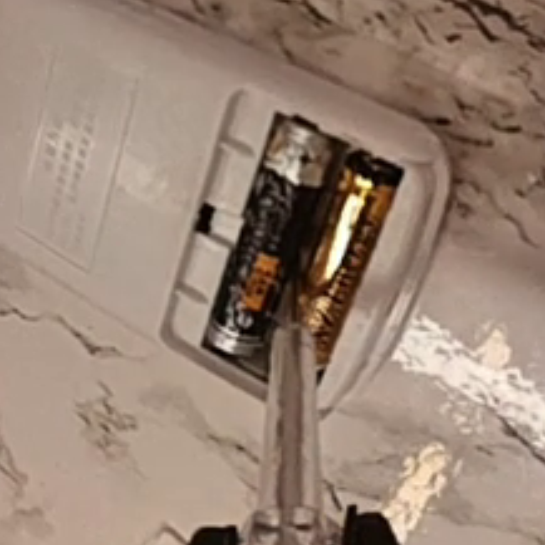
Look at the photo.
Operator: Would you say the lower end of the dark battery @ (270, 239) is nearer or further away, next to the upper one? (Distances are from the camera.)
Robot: Further away.
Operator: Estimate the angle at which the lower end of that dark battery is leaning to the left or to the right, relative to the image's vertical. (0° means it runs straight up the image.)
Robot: 22 degrees left.
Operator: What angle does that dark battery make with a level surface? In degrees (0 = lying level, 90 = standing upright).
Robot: 1 degree.
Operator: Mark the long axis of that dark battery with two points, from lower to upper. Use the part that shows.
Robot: (222, 354) and (317, 124)
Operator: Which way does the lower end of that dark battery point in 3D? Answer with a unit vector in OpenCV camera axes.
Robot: (-0.34, 0.82, 0.45)
